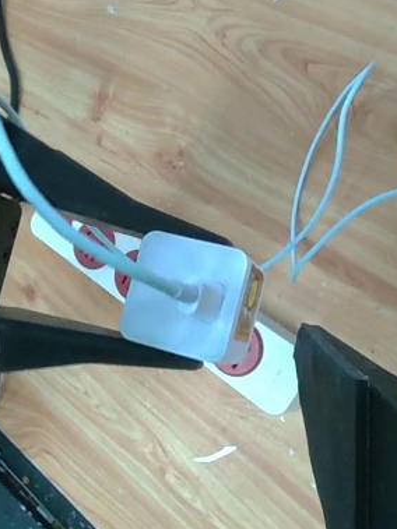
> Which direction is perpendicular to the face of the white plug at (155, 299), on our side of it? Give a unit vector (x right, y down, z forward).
[-0.27, -0.16, -0.95]
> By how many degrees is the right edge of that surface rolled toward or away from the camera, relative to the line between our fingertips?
18° toward
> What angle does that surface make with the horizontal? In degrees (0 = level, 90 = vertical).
11°
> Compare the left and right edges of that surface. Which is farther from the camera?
left
